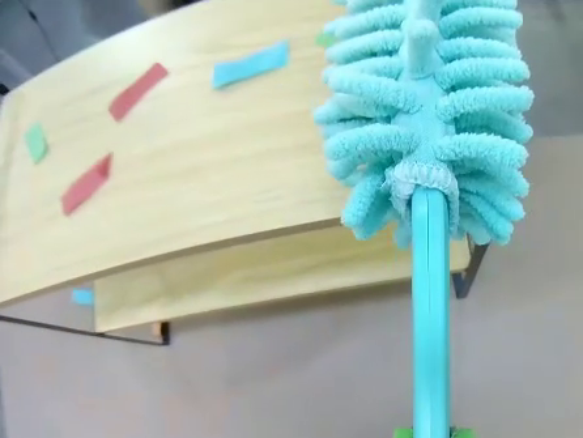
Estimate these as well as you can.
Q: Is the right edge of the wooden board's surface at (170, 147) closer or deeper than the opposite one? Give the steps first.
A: Normal (right, down, forward): x=-0.28, y=-0.32, z=-0.90
Result: Closer
